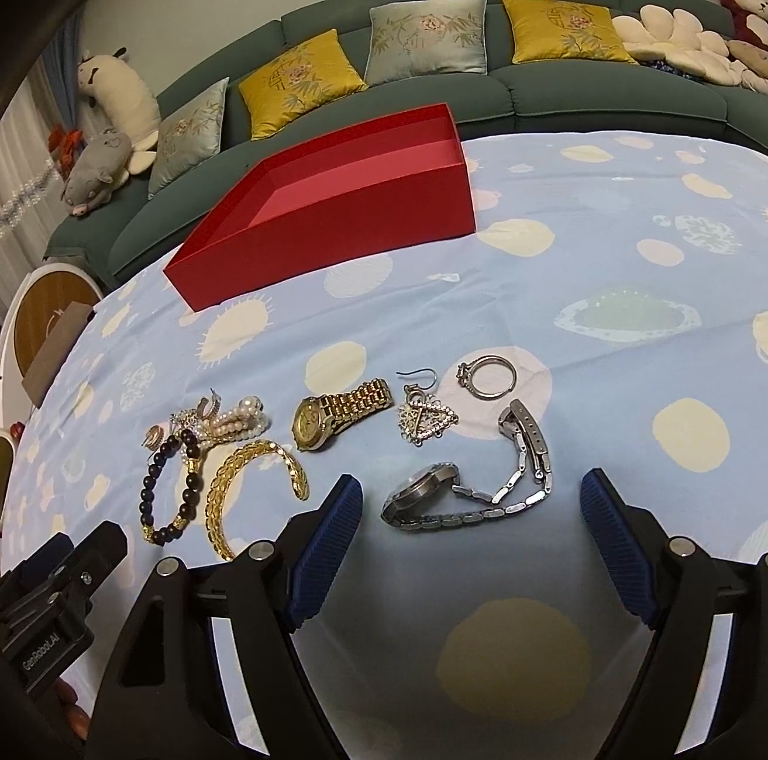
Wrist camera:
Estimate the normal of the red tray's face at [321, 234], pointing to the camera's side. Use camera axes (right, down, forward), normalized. (-0.04, 0.81, -0.58)
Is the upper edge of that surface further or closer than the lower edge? closer
